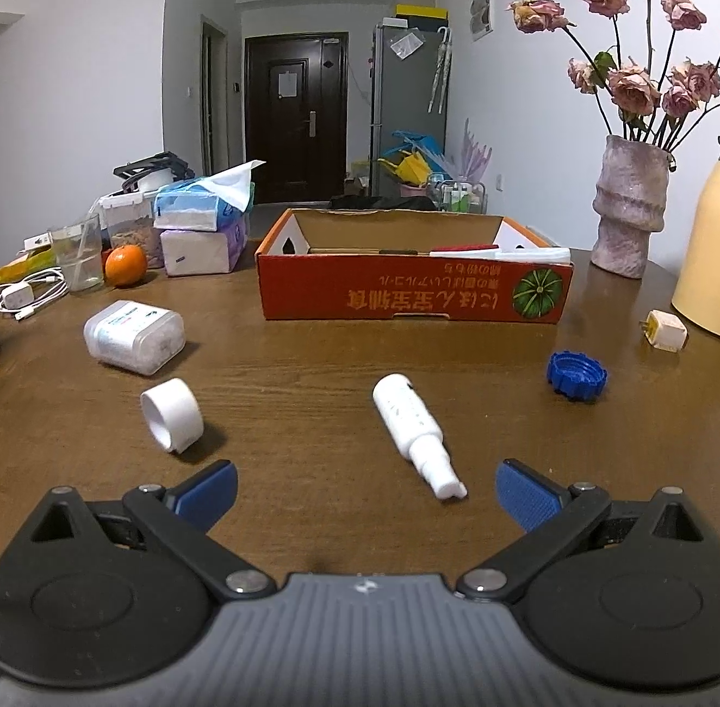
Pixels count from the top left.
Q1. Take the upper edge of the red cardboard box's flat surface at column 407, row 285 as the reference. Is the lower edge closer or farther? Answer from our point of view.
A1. Farther

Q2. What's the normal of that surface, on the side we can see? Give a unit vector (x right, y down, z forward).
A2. [0.02, 0.57, -0.82]

